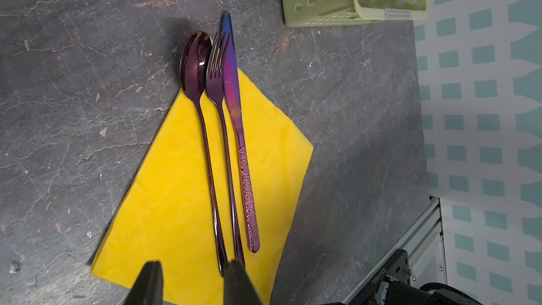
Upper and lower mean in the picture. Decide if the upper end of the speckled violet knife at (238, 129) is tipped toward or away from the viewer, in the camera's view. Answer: toward
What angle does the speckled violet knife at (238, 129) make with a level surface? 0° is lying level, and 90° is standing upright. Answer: 2 degrees
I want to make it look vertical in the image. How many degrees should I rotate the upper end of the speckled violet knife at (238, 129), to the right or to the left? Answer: turn it right by 8 degrees
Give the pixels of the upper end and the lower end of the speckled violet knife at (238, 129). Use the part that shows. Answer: (223, 13) and (255, 252)
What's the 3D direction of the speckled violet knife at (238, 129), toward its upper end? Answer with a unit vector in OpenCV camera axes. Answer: (-0.11, -0.96, -0.26)
